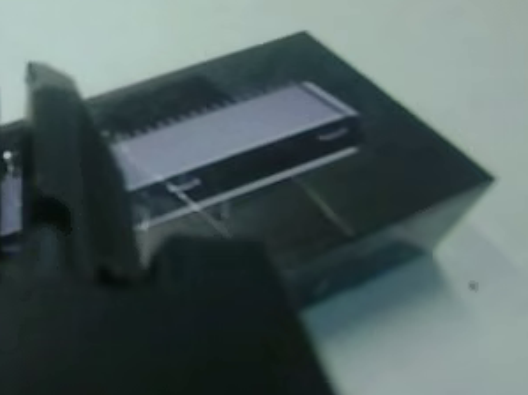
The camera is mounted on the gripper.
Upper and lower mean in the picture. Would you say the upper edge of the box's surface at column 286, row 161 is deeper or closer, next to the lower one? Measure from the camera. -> deeper
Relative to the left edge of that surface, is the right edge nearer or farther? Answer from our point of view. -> farther
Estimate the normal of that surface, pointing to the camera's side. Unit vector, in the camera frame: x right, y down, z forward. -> x=0.28, y=-0.56, z=-0.78
